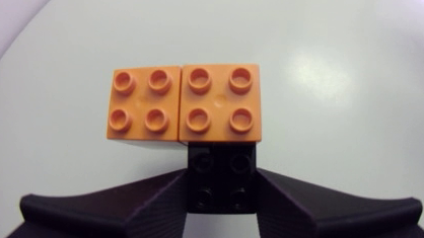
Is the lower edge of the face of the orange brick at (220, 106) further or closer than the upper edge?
Closer.
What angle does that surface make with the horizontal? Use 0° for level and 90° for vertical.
17°.
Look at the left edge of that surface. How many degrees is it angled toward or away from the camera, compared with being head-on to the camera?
3° away.
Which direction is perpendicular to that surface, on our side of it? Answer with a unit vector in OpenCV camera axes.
(-0.09, -0.10, -0.99)
